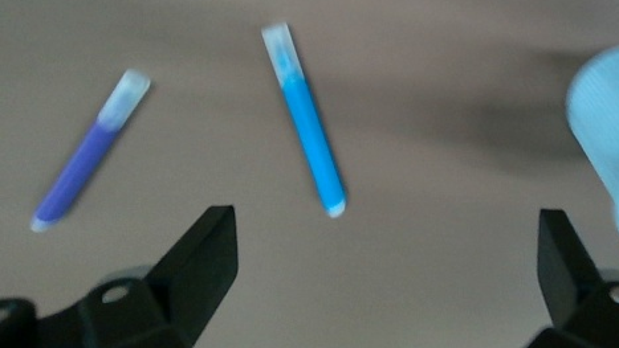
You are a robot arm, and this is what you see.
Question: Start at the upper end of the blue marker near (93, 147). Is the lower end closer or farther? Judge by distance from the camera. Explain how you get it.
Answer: Ends: lower (38, 232); upper (140, 73)
Axis, upper to lower (right, down, forward): [-0.52, 0.66, 0.54]
Result: Farther

